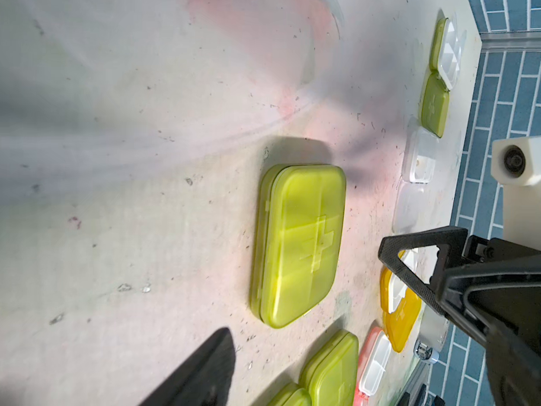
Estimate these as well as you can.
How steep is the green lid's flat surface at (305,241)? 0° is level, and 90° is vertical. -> 2°
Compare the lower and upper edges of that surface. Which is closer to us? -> Upper
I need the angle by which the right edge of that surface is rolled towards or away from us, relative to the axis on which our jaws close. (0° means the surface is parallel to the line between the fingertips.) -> Away by 56°
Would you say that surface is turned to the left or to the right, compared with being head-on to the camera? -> Right
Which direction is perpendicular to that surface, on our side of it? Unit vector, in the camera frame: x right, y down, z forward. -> (0.65, 0.25, -0.72)
